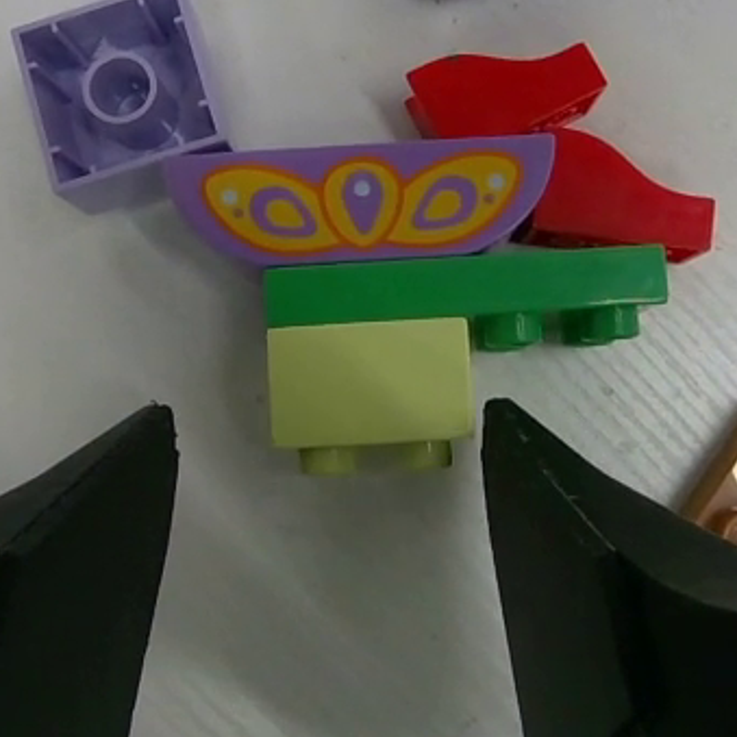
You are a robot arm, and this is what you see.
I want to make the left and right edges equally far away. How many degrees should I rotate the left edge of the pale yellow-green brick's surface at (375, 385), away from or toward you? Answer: 0 degrees.
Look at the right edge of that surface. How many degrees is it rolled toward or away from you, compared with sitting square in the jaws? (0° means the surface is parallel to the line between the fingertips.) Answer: Toward by 1 degree.
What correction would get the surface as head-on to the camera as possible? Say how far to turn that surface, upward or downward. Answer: Turn it up by 1 degree.
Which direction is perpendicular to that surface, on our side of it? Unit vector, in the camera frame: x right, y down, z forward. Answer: (-0.01, -0.01, -1.00)
